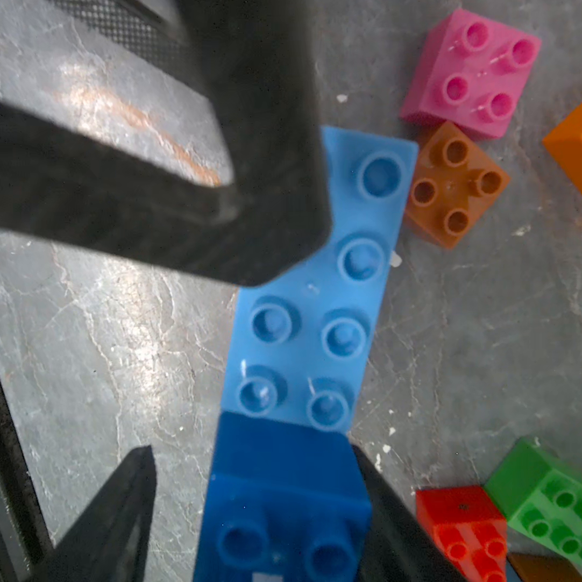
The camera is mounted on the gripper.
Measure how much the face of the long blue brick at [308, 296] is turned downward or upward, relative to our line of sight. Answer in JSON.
{"direction": "down", "degrees": 18}
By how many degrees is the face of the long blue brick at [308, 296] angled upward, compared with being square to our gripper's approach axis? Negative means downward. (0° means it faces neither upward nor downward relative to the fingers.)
14
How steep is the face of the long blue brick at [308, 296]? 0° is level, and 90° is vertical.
3°
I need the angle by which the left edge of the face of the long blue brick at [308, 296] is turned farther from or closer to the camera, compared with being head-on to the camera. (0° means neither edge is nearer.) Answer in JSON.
{"direction": "closer", "degrees": 6}
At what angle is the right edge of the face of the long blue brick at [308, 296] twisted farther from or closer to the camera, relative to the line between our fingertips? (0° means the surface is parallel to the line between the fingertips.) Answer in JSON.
{"direction": "closer", "degrees": 4}
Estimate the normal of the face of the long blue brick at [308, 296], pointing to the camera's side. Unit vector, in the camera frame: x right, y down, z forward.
[0.05, 0.29, -0.96]
